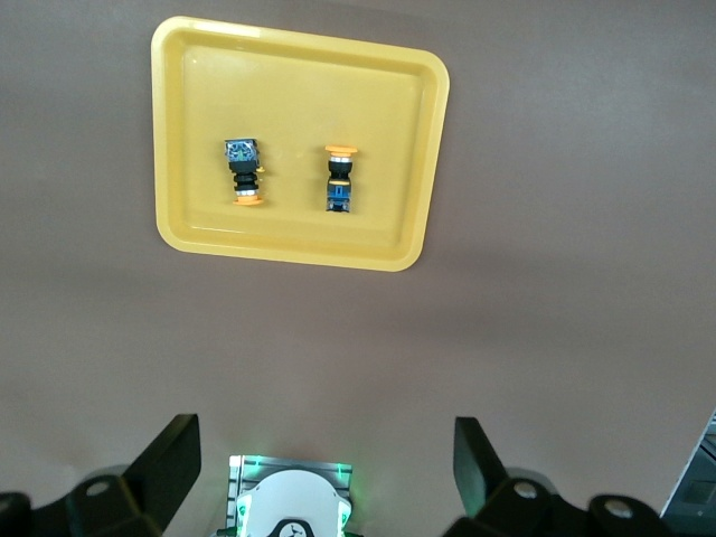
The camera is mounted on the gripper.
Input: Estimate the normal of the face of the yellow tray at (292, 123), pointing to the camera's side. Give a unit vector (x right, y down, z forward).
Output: [0.05, 0.33, -0.94]
